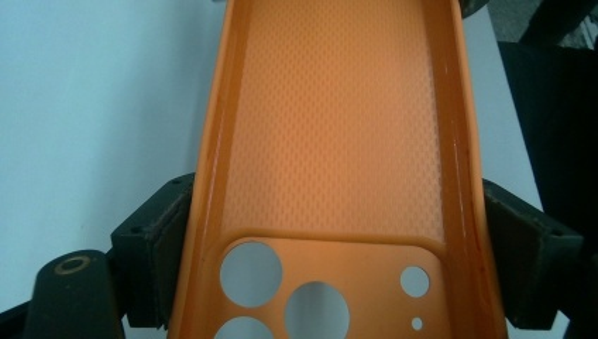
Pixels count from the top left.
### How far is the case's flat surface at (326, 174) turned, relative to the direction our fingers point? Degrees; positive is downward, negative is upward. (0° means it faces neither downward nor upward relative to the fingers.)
-37

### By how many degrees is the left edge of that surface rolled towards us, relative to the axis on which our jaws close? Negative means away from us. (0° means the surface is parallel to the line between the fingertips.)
-1

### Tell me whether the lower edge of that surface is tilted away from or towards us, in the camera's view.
Towards us

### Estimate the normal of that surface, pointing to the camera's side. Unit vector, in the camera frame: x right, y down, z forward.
[-0.02, -0.33, -0.94]

